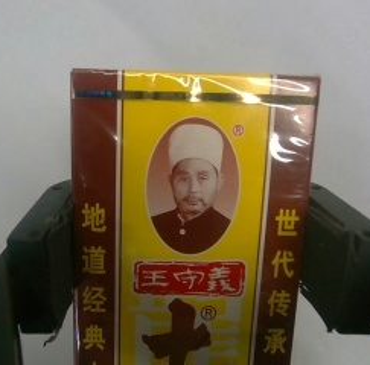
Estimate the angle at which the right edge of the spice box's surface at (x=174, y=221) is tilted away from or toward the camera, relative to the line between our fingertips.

0°

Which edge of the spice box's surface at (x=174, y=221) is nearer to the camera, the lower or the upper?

the upper edge

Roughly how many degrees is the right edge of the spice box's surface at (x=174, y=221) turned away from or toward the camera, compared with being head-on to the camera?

4° away from the camera

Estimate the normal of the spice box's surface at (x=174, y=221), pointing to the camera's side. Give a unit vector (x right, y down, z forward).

x=0.10, y=0.16, z=-0.98

